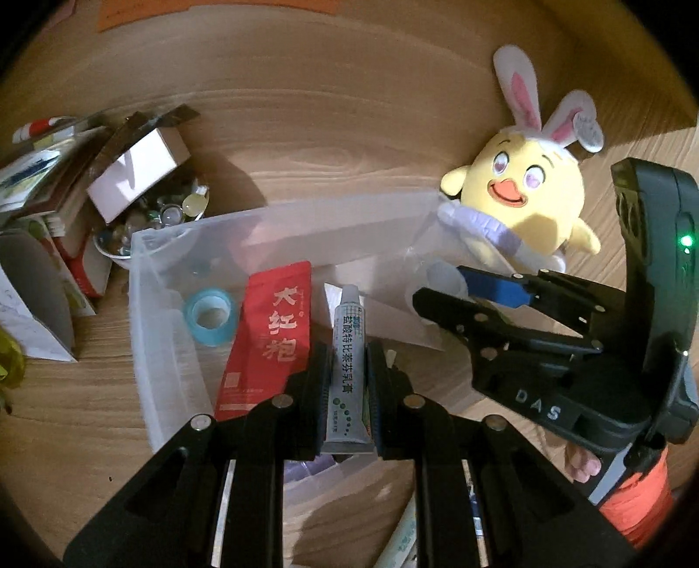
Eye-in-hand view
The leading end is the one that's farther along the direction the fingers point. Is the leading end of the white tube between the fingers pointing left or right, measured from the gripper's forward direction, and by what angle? right by 2°
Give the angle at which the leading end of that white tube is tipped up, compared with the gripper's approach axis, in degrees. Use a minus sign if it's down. 24
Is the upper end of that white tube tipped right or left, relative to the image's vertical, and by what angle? right by 2°
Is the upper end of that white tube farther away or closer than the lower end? farther away
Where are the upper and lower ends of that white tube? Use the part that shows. 350,285 and 345,454
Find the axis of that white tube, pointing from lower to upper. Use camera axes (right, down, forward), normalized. (0.02, -0.63, 0.77)
